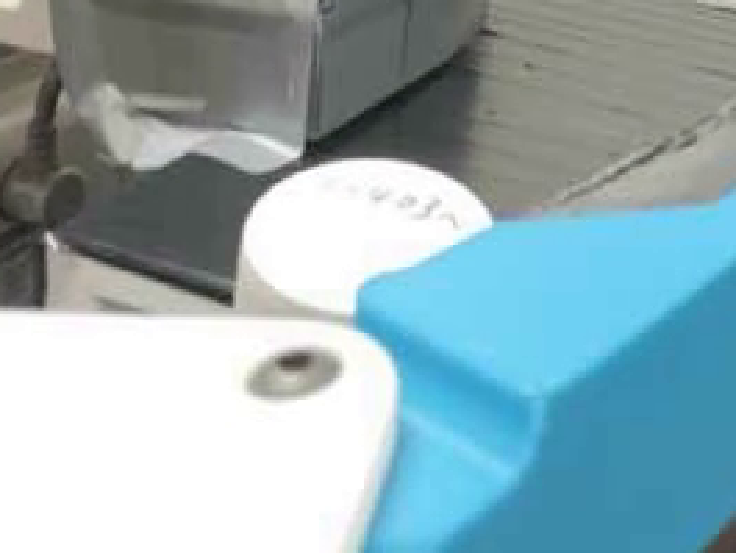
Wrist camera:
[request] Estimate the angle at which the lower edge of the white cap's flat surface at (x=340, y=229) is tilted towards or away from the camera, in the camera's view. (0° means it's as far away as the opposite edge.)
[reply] 51 degrees towards
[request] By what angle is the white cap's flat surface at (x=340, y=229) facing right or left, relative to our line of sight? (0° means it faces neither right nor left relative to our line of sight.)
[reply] 2 degrees right
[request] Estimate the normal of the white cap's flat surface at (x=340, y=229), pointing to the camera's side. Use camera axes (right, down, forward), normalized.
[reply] x=0.03, y=-0.75, z=-0.66
